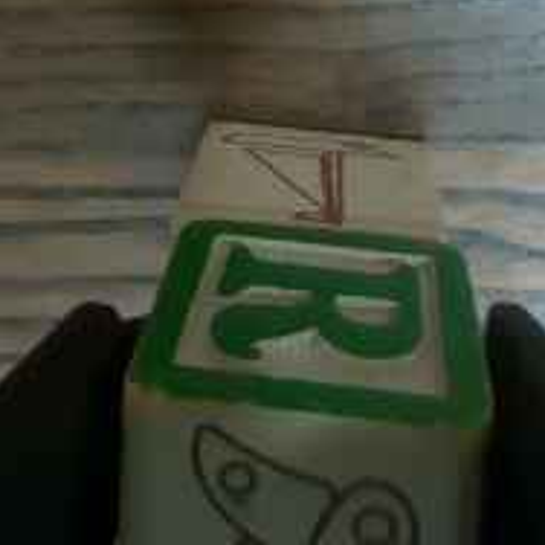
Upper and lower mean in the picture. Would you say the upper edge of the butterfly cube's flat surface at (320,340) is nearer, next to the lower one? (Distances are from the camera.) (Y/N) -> N
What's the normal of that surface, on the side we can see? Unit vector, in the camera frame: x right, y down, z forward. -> [0.07, -0.81, -0.58]
